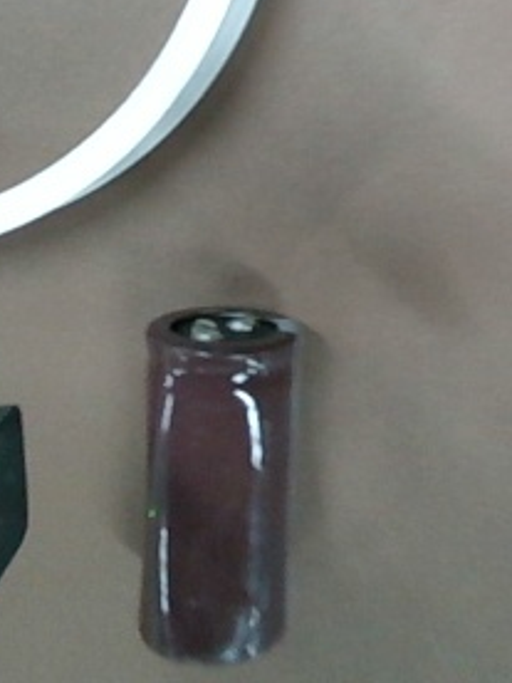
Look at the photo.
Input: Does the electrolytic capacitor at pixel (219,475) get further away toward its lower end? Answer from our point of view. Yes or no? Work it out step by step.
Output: Ends: lower (211,662); upper (227,309)
Axis, upper to lower (right, down, forward): x=-0.04, y=0.96, z=0.29
Result: Yes.
